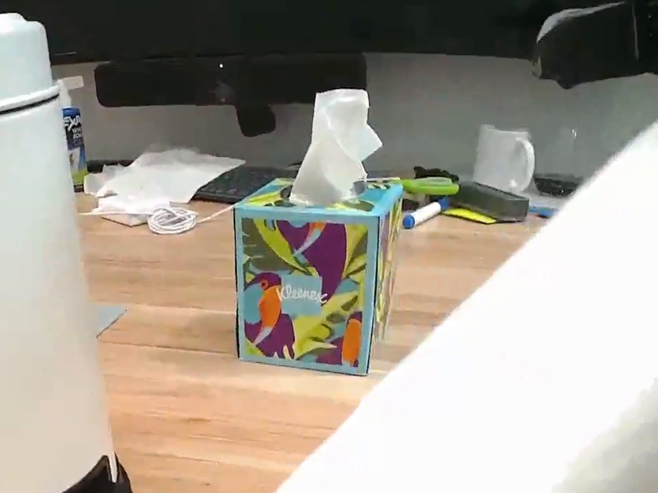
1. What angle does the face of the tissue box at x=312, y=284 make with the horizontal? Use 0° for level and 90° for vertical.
90 deg
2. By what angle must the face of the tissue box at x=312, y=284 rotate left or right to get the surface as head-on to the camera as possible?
Turn it 14 deg right
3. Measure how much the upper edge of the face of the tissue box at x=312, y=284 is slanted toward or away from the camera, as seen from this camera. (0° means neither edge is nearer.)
19 deg toward
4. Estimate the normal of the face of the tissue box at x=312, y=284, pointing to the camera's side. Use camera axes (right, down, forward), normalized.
x=-0.22, y=0.27, z=-0.94
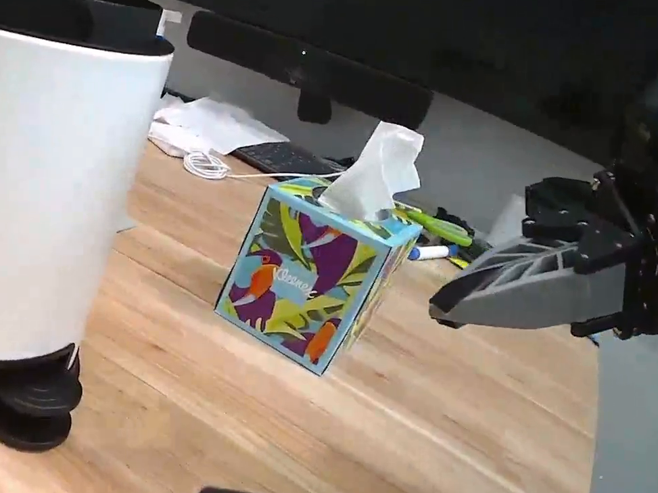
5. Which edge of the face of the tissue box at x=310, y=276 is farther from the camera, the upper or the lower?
Lower
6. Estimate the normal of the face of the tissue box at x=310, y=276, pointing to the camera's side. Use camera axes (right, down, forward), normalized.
x=-0.30, y=0.17, z=-0.94
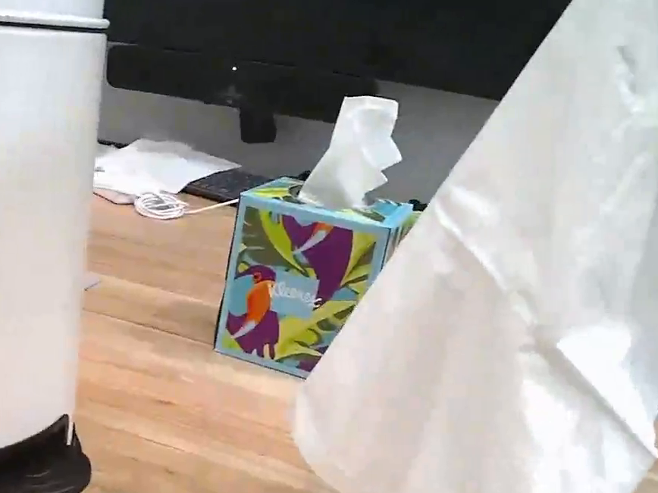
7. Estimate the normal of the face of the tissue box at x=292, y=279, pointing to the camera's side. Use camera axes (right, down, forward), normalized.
x=-0.22, y=0.20, z=-0.96
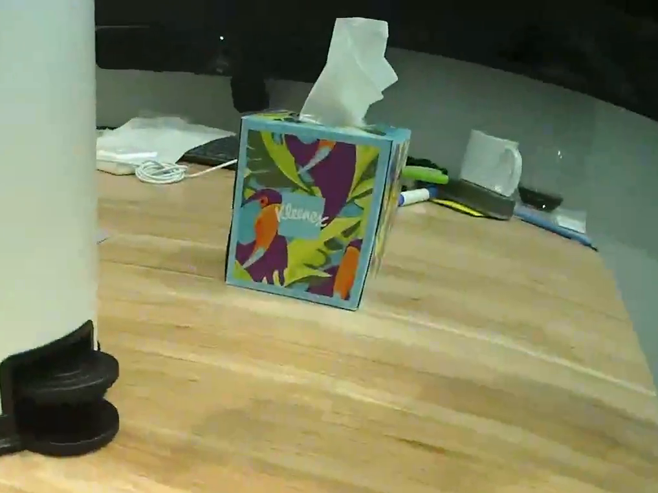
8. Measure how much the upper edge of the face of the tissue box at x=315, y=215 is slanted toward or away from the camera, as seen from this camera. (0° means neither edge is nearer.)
11 deg toward
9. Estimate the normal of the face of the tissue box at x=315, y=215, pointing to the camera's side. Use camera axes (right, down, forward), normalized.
x=-0.21, y=0.22, z=-0.95
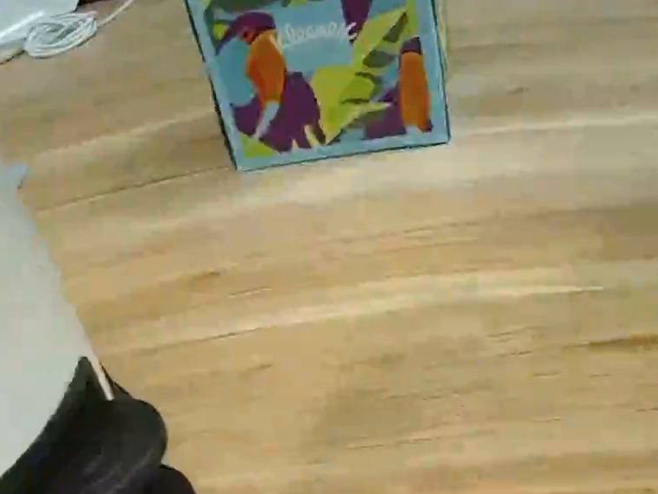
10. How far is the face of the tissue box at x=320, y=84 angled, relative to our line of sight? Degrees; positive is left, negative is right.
7
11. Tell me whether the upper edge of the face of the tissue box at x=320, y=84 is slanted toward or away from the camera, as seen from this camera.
Toward
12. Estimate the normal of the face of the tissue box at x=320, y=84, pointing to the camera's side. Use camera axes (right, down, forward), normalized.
x=-0.11, y=0.47, z=-0.87
